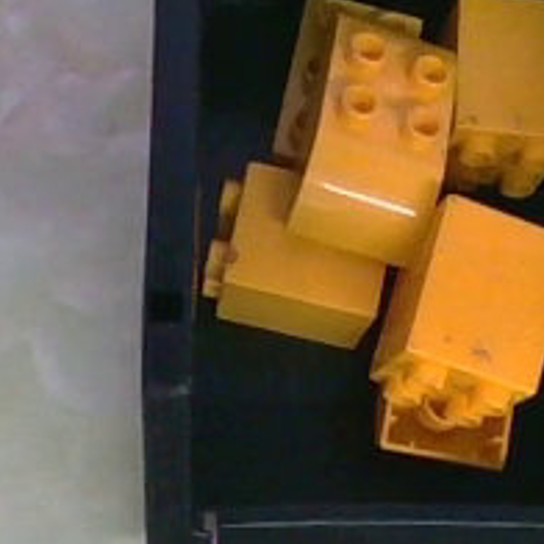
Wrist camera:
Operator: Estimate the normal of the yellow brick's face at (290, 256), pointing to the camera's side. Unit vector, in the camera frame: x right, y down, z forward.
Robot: [0.11, -0.31, -0.94]
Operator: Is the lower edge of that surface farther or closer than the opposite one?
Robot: Closer
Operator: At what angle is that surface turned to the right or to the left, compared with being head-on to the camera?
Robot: 7° to the right
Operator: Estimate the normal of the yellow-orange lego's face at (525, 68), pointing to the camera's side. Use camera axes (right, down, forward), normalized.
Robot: [0.08, -0.31, -0.95]
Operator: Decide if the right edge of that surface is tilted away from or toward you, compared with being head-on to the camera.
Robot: Away from me
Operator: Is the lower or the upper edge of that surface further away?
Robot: The upper edge
